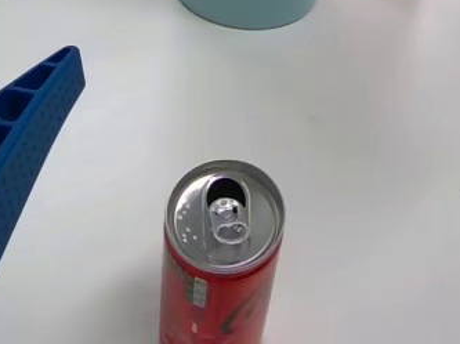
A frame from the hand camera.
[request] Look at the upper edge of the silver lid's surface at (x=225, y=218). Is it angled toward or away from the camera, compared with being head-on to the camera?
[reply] Away
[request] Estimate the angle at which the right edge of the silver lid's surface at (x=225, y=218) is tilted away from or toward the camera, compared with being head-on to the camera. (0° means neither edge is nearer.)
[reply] Away by 5°
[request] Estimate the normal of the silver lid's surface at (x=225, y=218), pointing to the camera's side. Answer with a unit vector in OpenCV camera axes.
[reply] (0.08, -0.61, -0.79)
